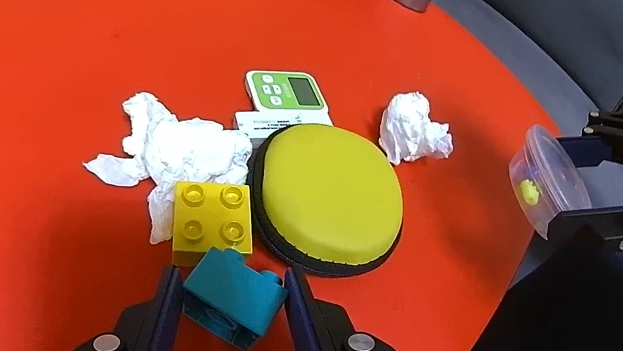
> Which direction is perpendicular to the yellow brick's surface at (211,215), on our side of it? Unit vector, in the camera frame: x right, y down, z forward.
[0.35, -0.52, -0.78]
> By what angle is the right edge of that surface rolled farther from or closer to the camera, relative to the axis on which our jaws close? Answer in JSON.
{"direction": "farther", "degrees": 9}
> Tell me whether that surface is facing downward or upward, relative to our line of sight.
up
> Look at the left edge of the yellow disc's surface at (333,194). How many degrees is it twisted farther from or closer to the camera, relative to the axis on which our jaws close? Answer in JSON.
{"direction": "closer", "degrees": 8}
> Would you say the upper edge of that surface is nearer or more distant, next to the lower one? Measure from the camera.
more distant
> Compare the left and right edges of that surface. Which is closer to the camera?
the left edge
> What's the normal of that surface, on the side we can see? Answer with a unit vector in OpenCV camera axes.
[0.34, -0.54, -0.77]
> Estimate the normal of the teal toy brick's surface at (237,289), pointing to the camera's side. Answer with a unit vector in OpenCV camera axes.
[0.29, -0.57, -0.77]
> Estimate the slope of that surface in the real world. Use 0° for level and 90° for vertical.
3 degrees
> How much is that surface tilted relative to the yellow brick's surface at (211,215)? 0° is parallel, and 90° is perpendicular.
5 degrees
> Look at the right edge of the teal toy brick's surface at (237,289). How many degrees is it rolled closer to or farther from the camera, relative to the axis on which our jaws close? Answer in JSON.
{"direction": "farther", "degrees": 6}
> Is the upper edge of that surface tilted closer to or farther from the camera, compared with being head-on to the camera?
farther
